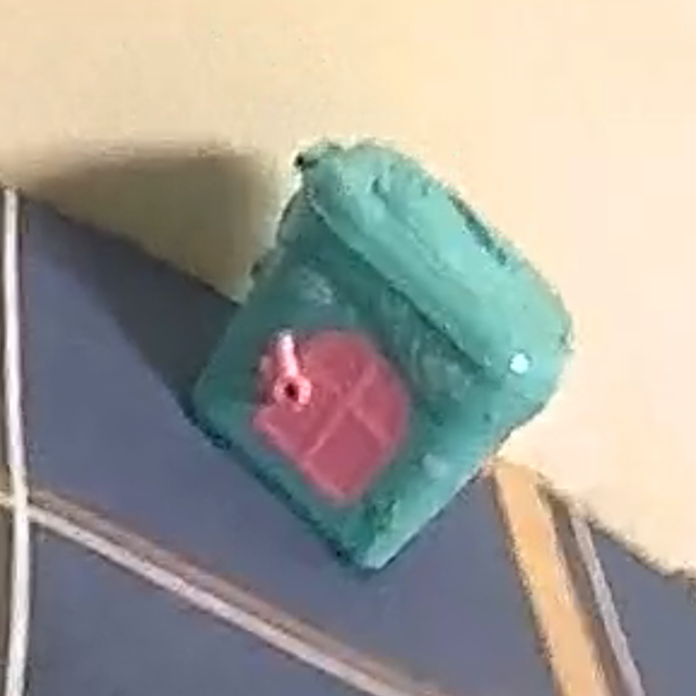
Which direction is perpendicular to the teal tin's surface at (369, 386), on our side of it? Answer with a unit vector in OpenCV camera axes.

x=-0.29, y=0.32, z=-0.90

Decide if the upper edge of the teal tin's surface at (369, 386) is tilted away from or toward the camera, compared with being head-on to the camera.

toward

